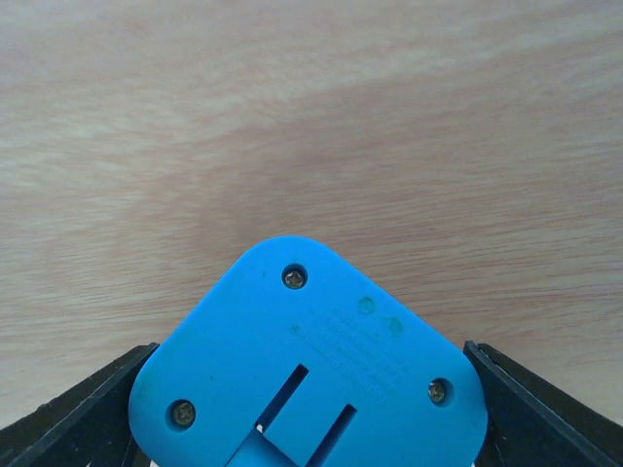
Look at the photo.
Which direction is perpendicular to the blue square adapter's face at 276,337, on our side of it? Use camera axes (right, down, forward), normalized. [0.08, -0.37, -0.93]
